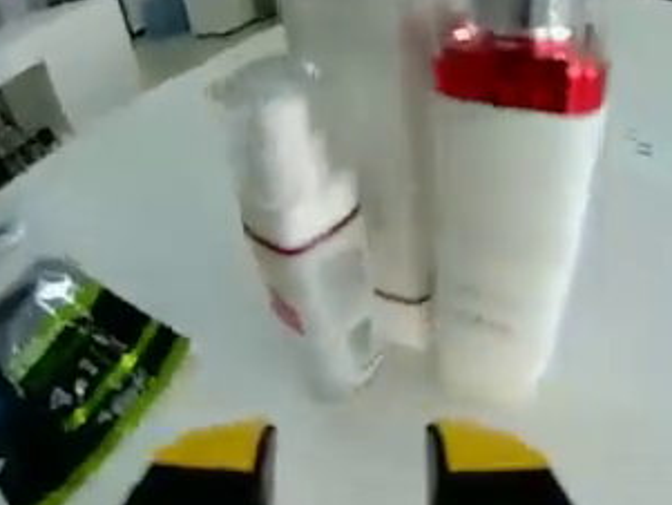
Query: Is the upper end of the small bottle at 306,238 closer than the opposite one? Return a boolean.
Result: true
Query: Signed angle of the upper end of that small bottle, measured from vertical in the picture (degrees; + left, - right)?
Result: 16
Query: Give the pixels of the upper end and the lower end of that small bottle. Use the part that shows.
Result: 263,82 and 352,392
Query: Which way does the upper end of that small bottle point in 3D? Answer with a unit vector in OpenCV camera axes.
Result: x=-0.20, y=-0.79, z=-0.57
